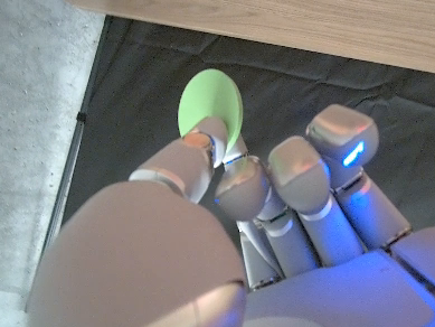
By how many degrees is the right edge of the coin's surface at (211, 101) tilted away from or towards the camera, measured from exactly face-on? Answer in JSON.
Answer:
{"direction": "towards", "degrees": 36}
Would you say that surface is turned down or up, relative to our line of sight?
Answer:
Up
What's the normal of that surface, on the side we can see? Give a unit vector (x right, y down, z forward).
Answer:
(-0.55, -0.11, -0.83)
